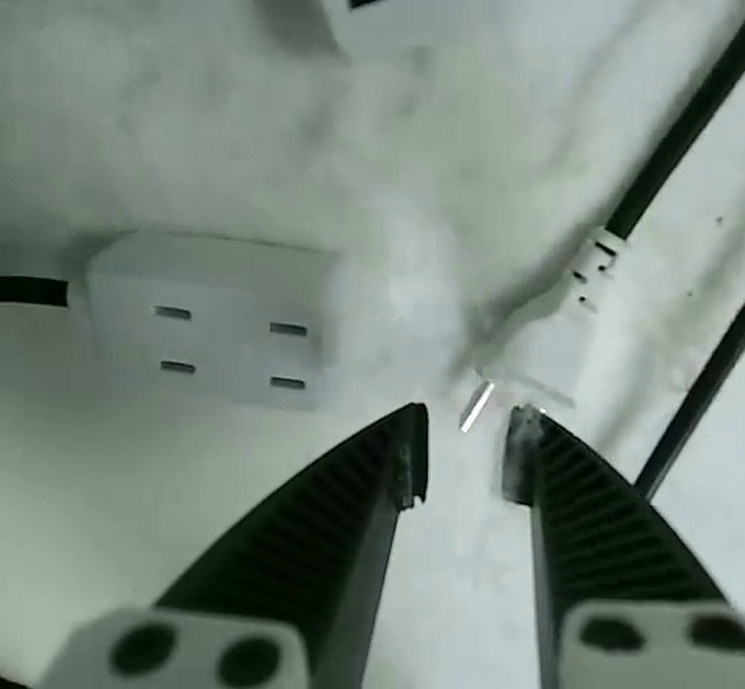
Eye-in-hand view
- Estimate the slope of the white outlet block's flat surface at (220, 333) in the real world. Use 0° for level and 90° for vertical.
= 2 degrees.
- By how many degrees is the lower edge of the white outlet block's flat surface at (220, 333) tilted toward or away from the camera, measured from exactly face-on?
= 29 degrees away from the camera.
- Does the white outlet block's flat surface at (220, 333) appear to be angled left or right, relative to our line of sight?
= Left.
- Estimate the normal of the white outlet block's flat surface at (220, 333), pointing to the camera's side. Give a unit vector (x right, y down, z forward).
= x=-0.17, y=0.46, z=-0.87
